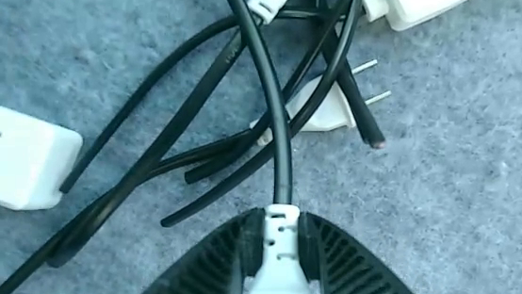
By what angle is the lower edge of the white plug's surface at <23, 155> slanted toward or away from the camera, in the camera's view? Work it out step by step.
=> Normal (right, down, forward): [-0.01, 0.07, -1.00]
Result: away by 6°
